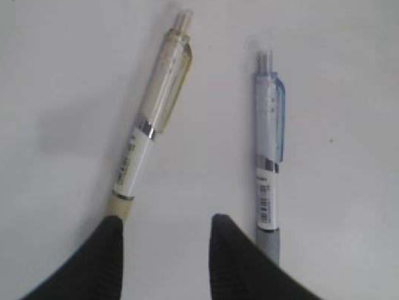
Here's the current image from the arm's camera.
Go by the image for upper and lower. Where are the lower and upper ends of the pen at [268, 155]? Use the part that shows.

[265, 262] and [271, 50]

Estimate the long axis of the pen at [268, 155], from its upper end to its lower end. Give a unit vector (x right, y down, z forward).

x=0.01, y=0.98, z=0.20

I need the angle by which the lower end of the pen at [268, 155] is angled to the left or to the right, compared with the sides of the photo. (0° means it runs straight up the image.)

left by 1°

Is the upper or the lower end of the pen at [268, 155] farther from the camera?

lower

